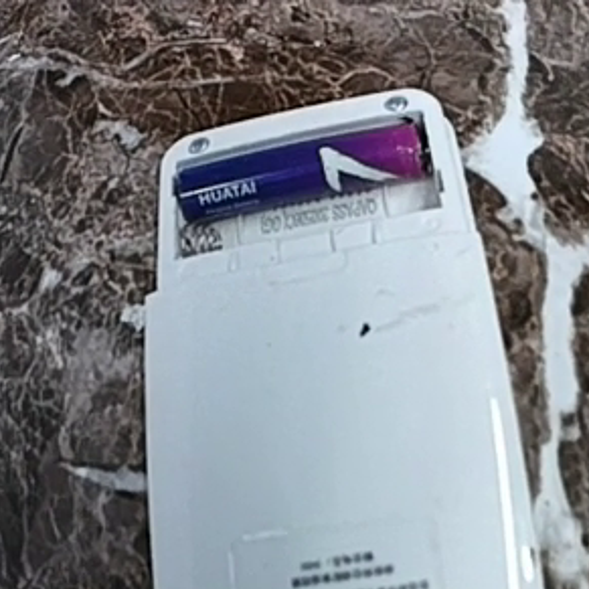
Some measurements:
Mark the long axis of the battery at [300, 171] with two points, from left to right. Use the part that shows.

[176, 198] and [426, 151]

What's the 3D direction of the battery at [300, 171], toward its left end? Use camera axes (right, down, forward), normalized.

(-0.97, 0.16, 0.17)

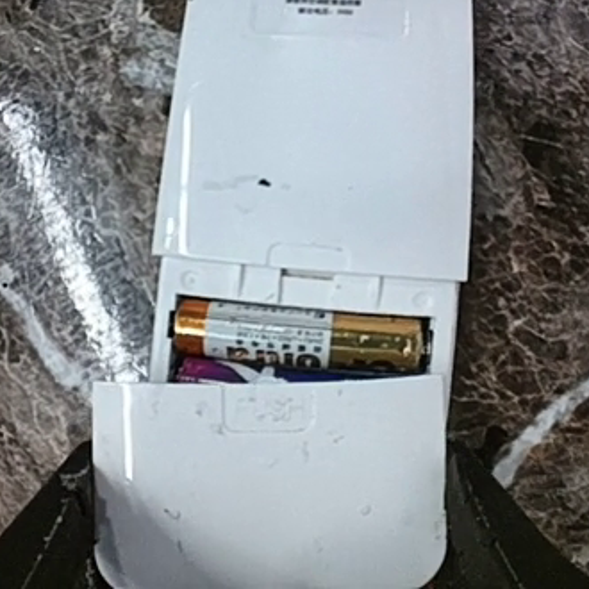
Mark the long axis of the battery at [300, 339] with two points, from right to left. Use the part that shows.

[427, 348] and [173, 325]

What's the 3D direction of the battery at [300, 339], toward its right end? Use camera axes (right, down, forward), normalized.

(0.99, 0.09, -0.05)

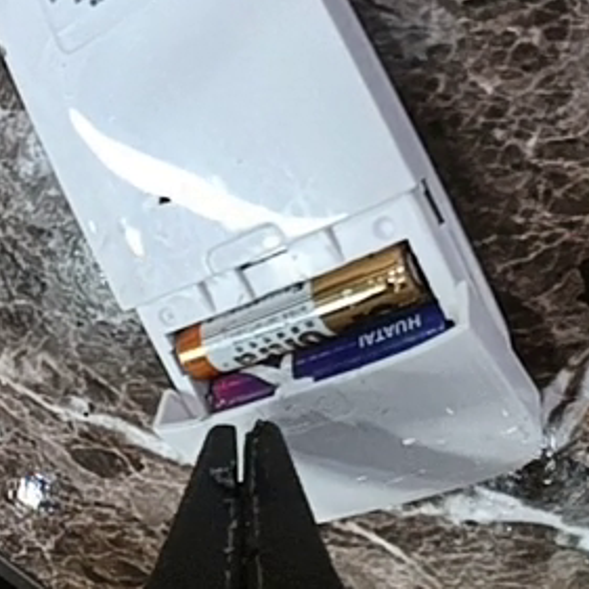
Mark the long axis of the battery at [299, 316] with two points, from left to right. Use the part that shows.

[179, 361] and [418, 267]

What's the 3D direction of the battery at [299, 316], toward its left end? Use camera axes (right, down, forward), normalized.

(-0.84, 0.35, 0.41)

